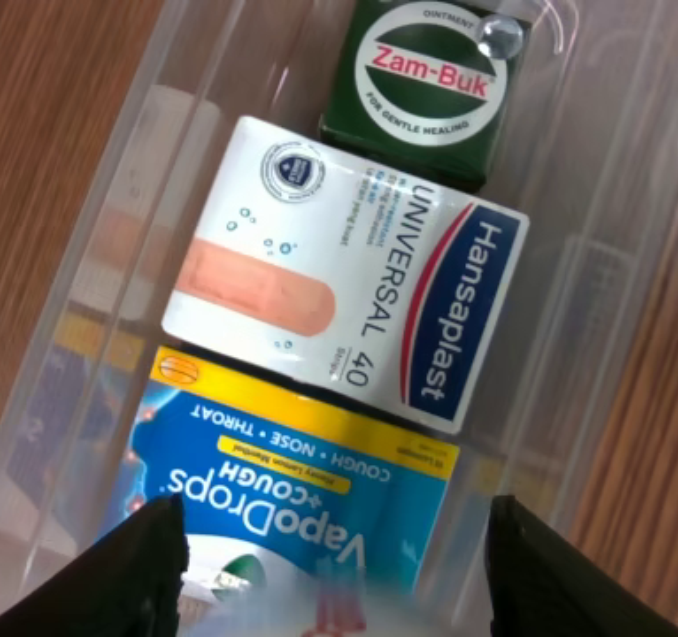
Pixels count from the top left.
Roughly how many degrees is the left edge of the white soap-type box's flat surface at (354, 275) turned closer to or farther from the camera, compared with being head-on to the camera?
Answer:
3° closer
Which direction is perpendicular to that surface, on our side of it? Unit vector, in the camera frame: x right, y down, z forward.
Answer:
(0.02, -0.04, -1.00)
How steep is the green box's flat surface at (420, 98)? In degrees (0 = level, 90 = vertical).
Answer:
4°
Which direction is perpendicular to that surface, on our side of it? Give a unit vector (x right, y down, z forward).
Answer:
(-0.05, -0.07, -1.00)
